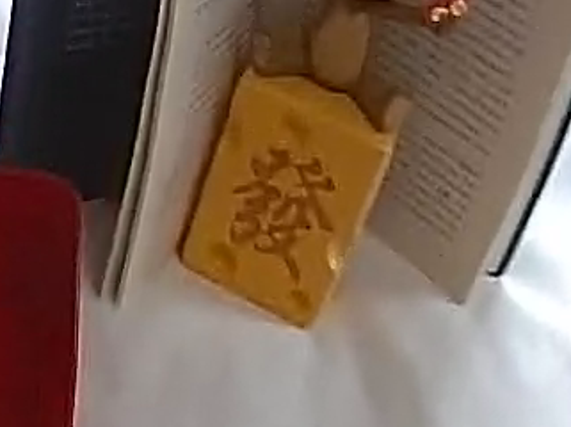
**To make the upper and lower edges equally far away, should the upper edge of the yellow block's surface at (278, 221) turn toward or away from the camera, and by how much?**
Turn it away from the camera by 29°.

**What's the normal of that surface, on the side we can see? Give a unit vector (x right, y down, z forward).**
x=-0.25, y=0.46, z=-0.85

